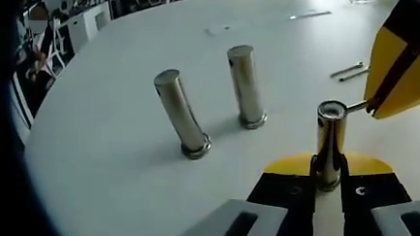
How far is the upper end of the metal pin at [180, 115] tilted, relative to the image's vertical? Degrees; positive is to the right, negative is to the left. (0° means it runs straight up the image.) -25
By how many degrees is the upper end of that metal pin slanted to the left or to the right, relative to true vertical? 1 deg to the left.
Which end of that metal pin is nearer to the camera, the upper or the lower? The upper end.
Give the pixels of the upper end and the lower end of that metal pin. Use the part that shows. [163, 71] and [202, 156]
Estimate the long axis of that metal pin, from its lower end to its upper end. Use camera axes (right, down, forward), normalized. (-0.29, -0.74, -0.61)
